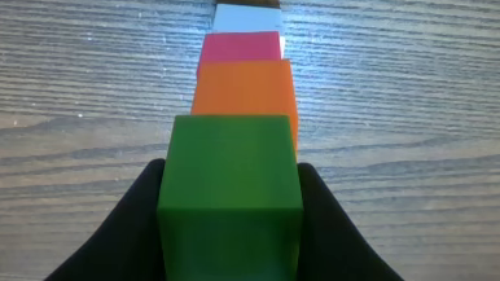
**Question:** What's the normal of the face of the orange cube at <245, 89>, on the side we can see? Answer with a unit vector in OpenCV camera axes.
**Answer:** x=-0.07, y=-0.64, z=-0.76

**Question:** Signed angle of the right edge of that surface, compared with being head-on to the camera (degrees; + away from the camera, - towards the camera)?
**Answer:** -7

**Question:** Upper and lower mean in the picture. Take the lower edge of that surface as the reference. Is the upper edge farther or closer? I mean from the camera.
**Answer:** Farther

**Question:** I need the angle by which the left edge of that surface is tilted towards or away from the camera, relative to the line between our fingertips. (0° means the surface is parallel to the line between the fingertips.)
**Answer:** Away by 6 degrees

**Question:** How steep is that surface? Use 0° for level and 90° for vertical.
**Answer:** 79 degrees

